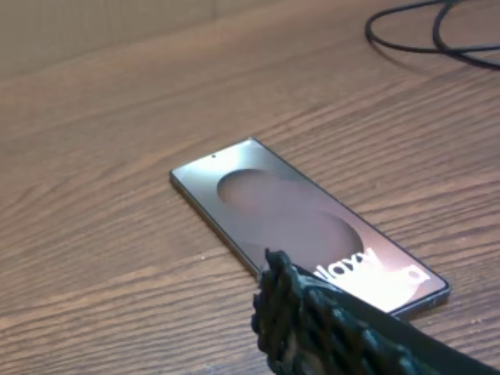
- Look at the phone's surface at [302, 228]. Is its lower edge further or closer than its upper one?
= closer
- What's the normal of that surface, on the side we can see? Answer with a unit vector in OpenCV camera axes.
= x=-0.01, y=-0.75, z=-0.67
